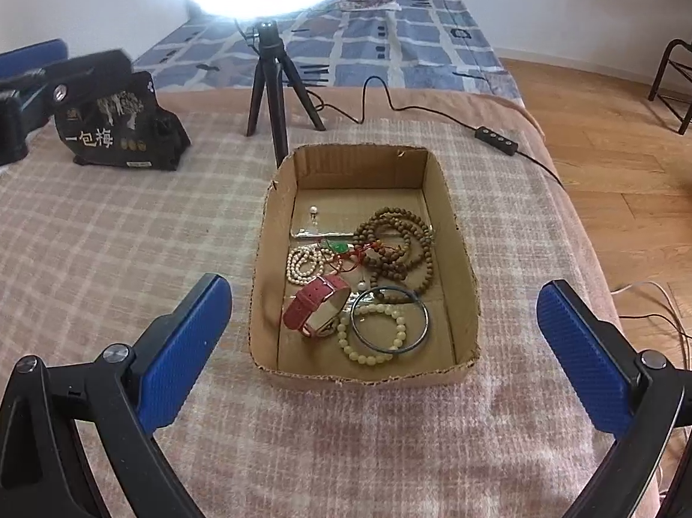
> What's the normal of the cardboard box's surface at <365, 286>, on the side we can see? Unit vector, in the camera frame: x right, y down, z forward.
x=-0.03, y=-0.59, z=-0.80
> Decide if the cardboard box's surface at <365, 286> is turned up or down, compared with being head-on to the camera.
Up
